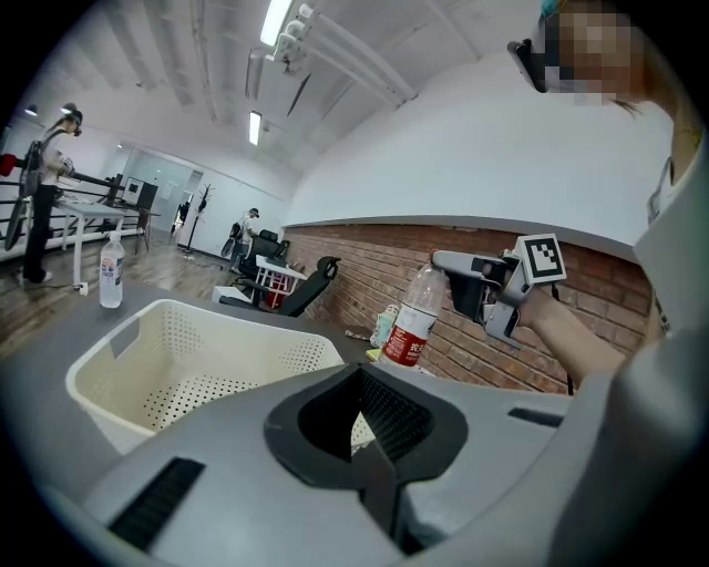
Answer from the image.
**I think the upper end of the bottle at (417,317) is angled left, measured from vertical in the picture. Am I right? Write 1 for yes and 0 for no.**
0

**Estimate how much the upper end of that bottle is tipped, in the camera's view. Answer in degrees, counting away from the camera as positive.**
-4

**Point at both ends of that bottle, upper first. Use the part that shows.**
(435,265) and (395,368)

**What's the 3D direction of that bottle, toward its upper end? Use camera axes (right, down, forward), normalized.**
[0.36, -0.93, 0.00]

